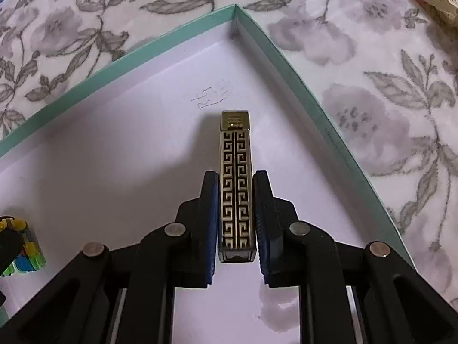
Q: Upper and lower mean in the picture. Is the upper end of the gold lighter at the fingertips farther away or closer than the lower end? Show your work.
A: Ends: upper column 234, row 110; lower column 237, row 262
Axis, lower to upper (right, down, forward): x=0.00, y=-0.87, z=0.49
Result: farther away
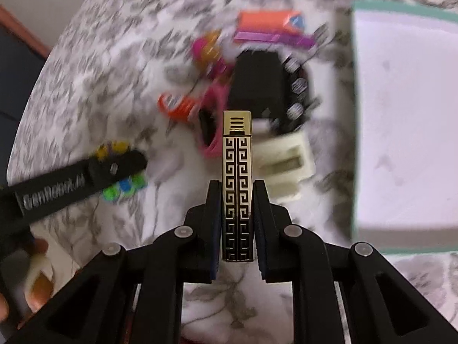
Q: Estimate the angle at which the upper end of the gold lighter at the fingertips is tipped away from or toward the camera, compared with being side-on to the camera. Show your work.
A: Ends: upper column 236, row 110; lower column 238, row 261
Axis, lower to upper (right, down, forward): x=-0.01, y=-0.99, z=0.16
Result: 6° away
